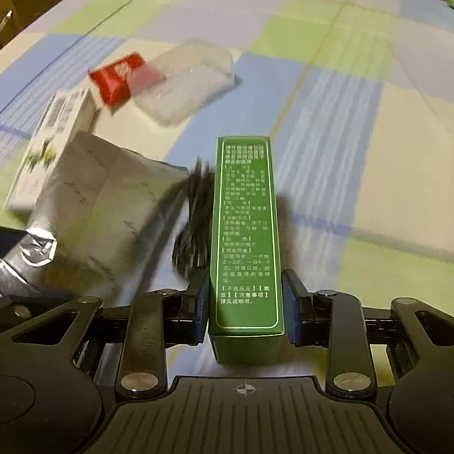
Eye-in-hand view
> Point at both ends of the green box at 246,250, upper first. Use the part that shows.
244,136 and 248,364
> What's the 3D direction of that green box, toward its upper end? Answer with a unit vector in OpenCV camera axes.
x=0.01, y=-0.86, z=0.50
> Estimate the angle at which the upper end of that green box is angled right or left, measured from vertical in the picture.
1 degree left.
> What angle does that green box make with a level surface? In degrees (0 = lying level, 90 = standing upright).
0 degrees.
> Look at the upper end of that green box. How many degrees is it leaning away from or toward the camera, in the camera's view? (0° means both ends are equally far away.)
30 degrees away.
